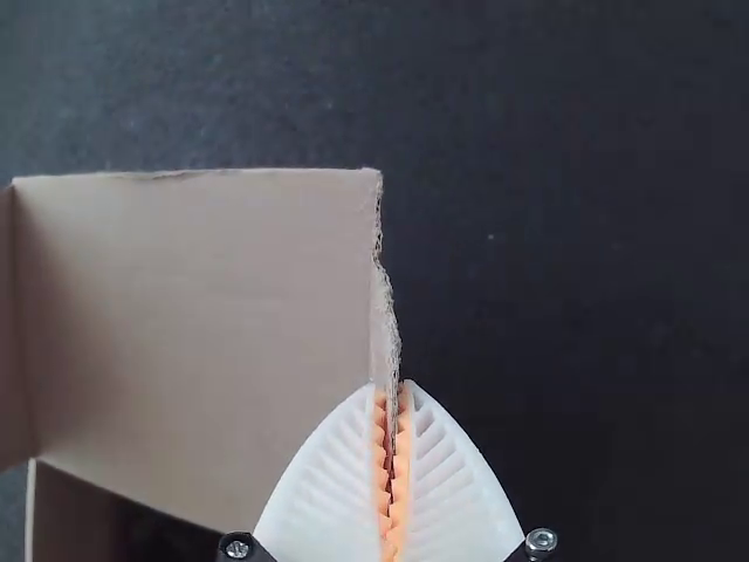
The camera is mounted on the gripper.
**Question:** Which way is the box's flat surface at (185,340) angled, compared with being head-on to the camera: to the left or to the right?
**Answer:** to the left

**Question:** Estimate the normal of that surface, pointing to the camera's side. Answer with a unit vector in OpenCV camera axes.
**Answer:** (-0.30, 0.06, -0.95)

